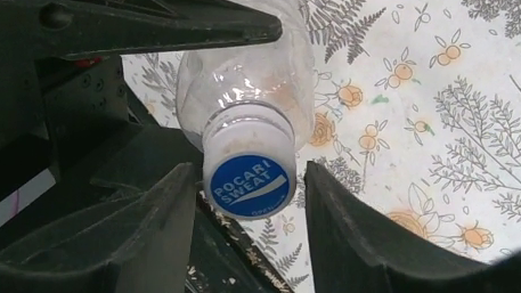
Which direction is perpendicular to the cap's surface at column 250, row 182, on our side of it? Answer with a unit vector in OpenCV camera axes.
[0.01, 0.58, -0.82]
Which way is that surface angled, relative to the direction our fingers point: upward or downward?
up
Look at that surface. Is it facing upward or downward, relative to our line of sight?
down
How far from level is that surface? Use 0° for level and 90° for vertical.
34 degrees
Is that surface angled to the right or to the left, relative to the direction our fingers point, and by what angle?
0 degrees
